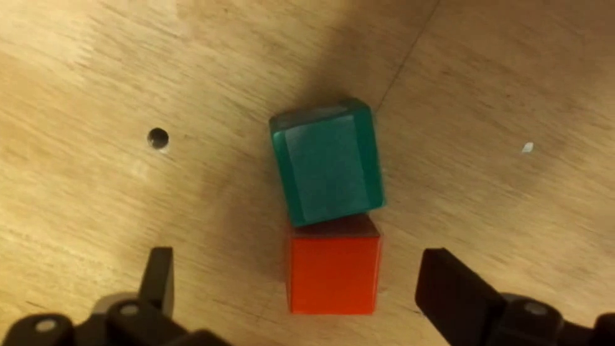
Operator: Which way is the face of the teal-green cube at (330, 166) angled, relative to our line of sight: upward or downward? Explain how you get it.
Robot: Normal (right, down, forward): [0.11, 0.28, -0.96]
Result: Downward
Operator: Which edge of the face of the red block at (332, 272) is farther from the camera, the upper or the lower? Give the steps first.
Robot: Normal (right, down, forward): [0.10, 0.28, -0.95]
Result: The lower edge
